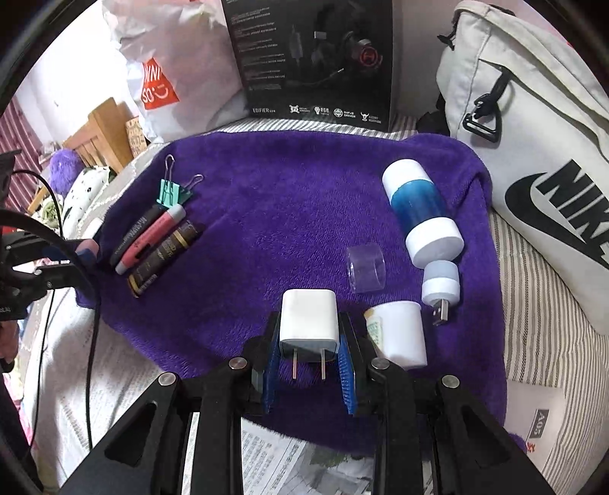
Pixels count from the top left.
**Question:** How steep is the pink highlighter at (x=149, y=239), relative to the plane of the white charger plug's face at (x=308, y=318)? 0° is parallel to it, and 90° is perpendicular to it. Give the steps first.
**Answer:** Ends: left (x=117, y=273); right (x=183, y=207)
Axis, right to left (right, down, forward): [-0.67, 0.65, -0.36]
Other normal: [-0.03, -0.73, -0.69]
Result: 12°.

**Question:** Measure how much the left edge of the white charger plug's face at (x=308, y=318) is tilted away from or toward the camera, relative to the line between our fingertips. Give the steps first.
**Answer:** Normal (right, down, forward): [-0.03, -0.73, -0.69]
Line between the fingertips: [1.00, 0.00, -0.02]
Result: 1° away.

